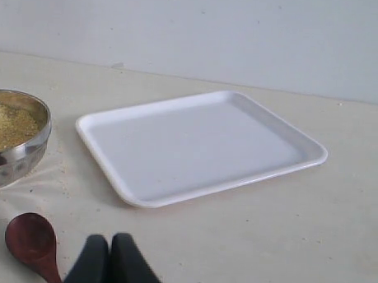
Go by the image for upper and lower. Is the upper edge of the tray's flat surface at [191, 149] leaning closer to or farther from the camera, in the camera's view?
Farther from the camera.
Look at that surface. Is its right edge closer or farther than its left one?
Farther.
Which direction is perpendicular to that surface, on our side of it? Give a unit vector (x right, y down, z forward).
x=0.12, y=-0.84, z=-0.53
